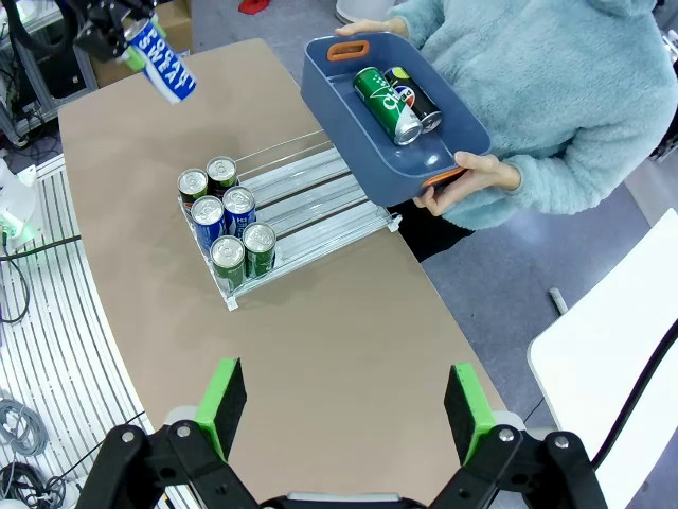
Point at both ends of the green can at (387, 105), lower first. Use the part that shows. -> (414, 139) and (359, 72)
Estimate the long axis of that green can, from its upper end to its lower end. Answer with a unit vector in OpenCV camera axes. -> (0.52, 0.83, -0.21)
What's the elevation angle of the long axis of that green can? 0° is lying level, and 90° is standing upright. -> 1°
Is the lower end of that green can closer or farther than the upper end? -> closer
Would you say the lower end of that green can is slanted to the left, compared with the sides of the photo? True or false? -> false
